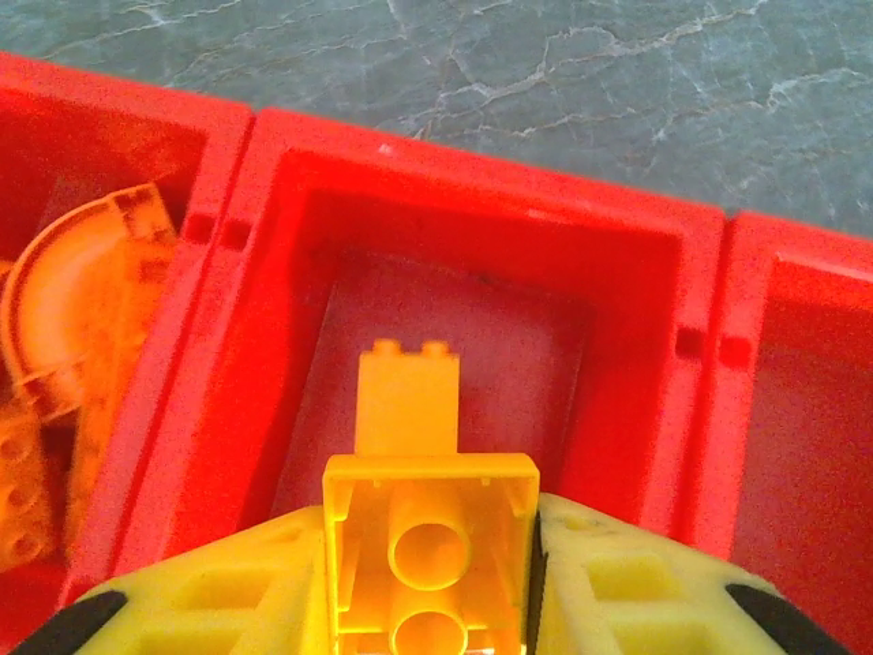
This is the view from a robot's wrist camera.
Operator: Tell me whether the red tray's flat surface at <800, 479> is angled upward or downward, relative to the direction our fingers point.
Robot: Upward
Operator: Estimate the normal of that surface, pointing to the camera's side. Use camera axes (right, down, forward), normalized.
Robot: x=-0.02, y=-0.14, z=-0.99
